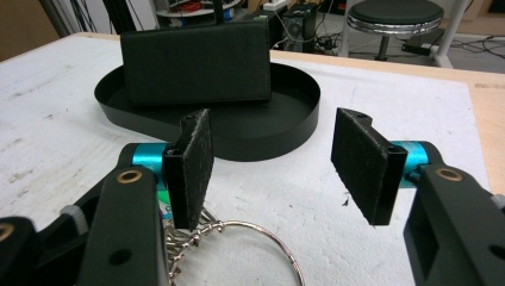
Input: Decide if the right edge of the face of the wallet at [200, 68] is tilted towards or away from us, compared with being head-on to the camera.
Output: Towards.
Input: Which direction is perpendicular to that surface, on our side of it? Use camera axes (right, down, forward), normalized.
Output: [-0.12, 0.17, -0.98]
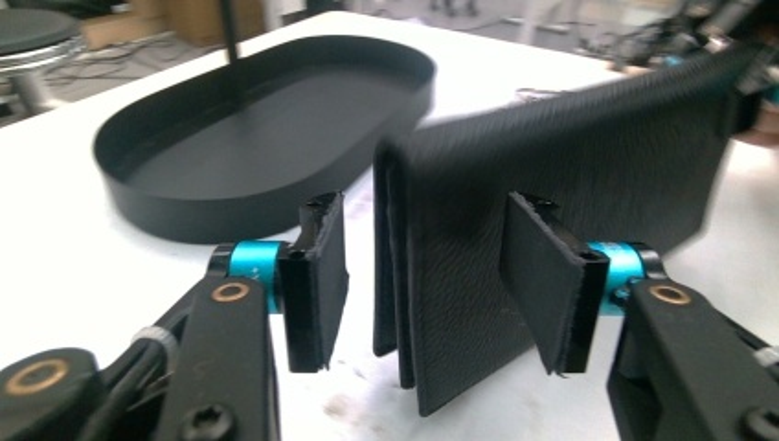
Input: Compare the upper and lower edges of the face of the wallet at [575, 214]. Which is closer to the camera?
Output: Upper.
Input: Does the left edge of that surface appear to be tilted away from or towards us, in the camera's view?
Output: Towards.
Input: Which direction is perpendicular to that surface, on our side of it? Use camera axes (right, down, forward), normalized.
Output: [0.46, 0.36, -0.81]
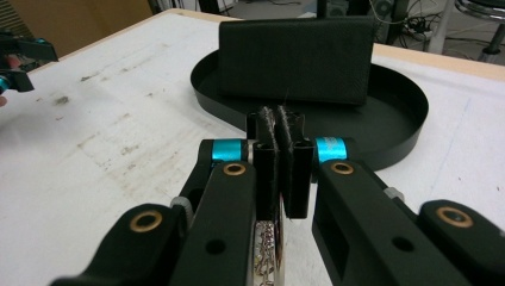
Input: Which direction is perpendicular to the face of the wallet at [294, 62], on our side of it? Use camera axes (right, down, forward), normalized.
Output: [-0.36, 0.22, -0.91]
